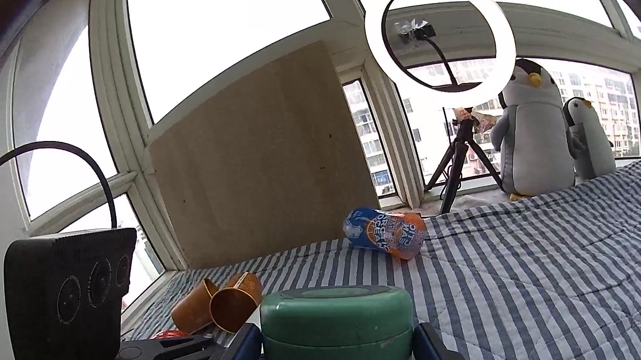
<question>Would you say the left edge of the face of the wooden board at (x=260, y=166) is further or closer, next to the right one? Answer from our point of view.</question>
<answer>Further</answer>
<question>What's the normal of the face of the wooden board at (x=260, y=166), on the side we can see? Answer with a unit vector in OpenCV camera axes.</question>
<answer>(-0.28, 0.12, -0.95)</answer>
